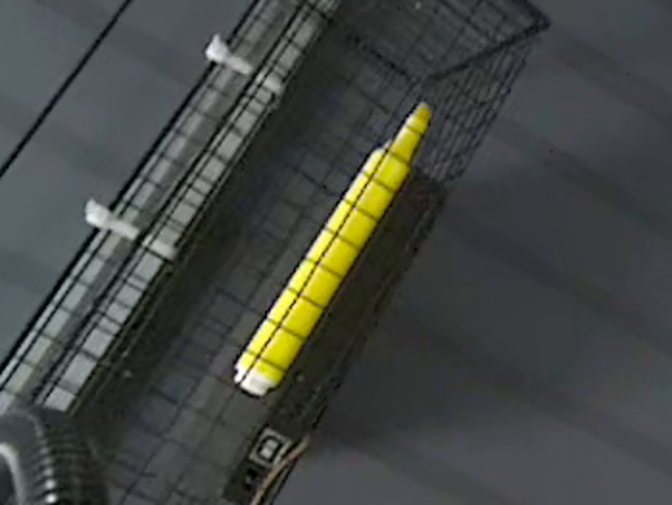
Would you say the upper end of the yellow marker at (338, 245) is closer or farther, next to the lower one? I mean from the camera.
Farther
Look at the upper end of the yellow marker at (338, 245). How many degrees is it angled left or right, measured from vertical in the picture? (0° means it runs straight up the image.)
Right by 33°
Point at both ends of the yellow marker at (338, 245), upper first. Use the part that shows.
(427, 106) and (245, 391)
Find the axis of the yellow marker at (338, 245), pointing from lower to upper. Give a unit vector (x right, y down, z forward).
x=0.52, y=-0.83, z=0.19
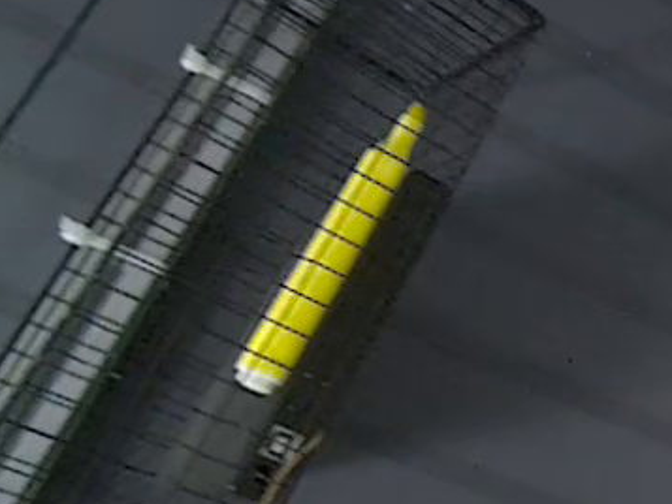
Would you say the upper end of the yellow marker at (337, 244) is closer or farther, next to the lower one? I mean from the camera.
Farther
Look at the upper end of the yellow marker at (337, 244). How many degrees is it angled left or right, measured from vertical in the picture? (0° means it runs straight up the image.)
Right by 31°
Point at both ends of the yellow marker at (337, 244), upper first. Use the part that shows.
(421, 104) and (248, 390)
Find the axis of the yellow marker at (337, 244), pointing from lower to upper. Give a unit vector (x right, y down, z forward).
x=0.47, y=-0.85, z=0.24
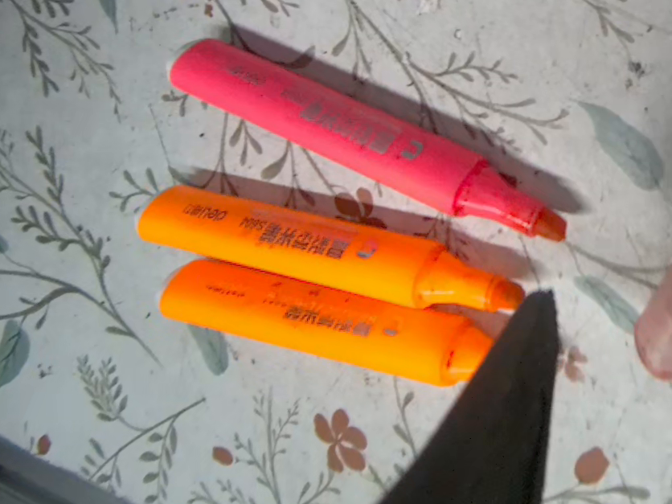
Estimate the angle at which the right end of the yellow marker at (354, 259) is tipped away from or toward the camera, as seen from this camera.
Toward by 40°
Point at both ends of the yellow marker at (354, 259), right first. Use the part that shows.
(521, 301) and (147, 206)
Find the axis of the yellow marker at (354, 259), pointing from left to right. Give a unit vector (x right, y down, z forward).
x=0.74, y=0.25, z=-0.63
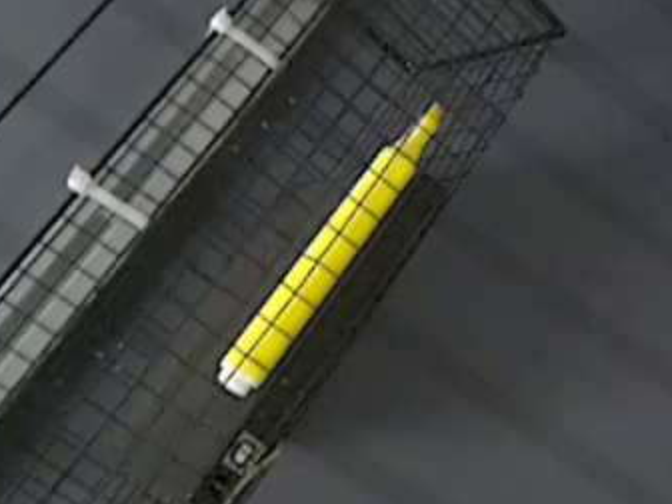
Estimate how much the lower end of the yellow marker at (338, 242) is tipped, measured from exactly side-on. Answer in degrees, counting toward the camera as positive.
15
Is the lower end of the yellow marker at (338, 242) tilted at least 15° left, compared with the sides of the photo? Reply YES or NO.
YES
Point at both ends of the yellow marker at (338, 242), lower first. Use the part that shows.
(228, 391) and (440, 106)
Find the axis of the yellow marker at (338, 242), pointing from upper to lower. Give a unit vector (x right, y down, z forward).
x=-0.57, y=0.78, z=-0.26
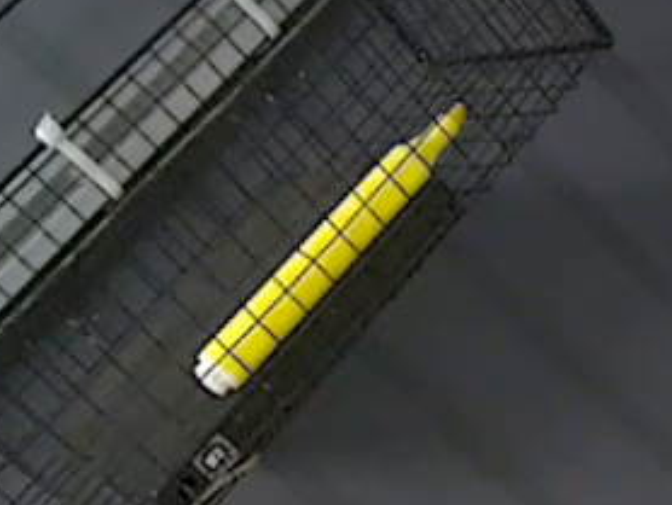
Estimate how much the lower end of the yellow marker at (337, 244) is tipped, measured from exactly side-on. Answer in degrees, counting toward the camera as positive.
16
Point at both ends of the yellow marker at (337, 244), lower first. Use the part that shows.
(205, 387) and (463, 108)
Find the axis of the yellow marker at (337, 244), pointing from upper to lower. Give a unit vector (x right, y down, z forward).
x=-0.66, y=0.71, z=-0.26
